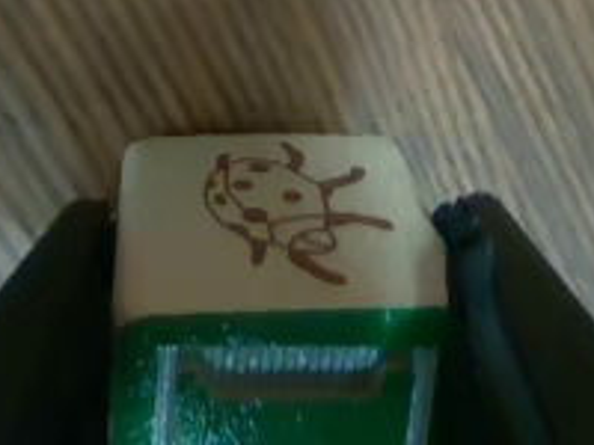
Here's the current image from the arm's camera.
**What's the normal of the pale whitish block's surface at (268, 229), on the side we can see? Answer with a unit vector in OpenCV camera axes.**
x=0.06, y=-0.80, z=-0.59

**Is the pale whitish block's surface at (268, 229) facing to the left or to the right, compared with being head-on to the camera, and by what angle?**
4 deg right.

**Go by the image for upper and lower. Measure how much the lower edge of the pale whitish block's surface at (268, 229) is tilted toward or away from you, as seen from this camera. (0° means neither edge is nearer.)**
53 deg toward.

